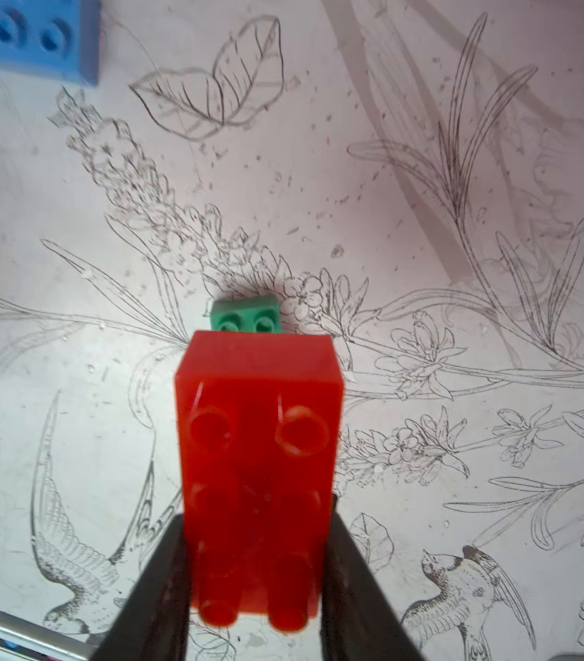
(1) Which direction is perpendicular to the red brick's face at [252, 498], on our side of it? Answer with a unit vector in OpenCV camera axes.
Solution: x=0.07, y=0.32, z=-0.94
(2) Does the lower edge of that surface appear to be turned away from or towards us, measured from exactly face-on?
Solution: Away.
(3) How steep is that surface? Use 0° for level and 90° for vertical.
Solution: 3°.
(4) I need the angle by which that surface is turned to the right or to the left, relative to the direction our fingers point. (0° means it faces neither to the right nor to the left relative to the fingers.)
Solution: 1° left.
